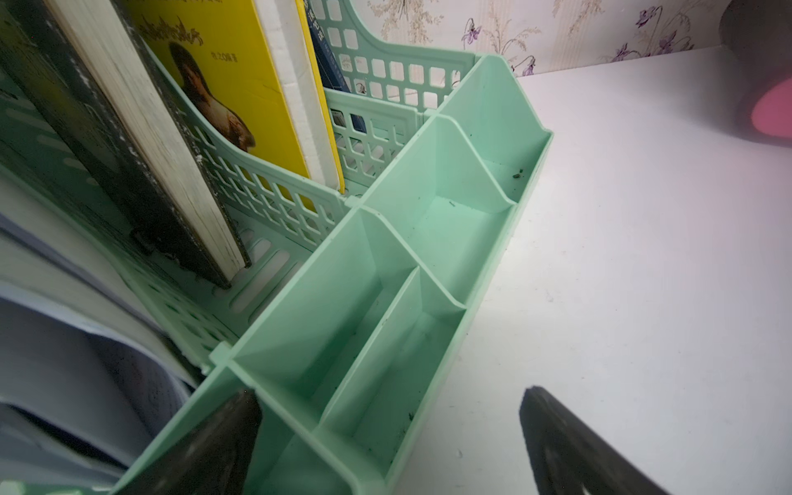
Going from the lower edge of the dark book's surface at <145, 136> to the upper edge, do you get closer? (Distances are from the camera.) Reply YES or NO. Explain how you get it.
Normal (right, down, forward): x=0.83, y=0.37, z=-0.42
Result: YES
